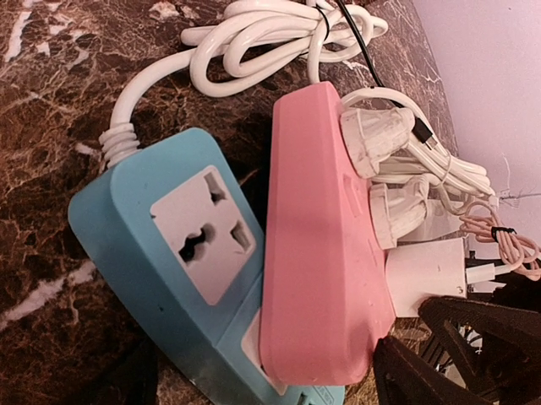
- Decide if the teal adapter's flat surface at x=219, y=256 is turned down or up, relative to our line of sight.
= Up.
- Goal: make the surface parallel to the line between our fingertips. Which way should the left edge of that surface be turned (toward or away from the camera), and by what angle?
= Turn it 53° away from the camera.
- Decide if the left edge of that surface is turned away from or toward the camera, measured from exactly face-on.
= Toward the camera.
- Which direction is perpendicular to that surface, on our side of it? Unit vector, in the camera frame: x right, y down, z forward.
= x=0.80, y=-0.27, z=-0.54
